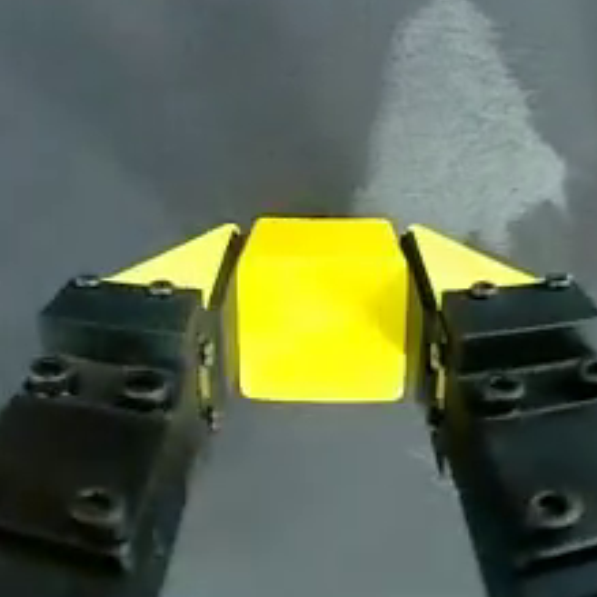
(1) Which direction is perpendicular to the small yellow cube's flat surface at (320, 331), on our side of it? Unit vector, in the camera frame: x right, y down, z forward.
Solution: (-0.06, 0.35, -0.94)
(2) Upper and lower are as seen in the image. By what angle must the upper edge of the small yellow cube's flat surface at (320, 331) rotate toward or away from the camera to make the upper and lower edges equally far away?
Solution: Turn it away from the camera by 24°
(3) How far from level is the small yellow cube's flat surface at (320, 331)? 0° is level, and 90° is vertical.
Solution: 4°
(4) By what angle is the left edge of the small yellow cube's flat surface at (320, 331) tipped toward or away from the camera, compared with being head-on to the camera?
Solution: Away from the camera by 1°
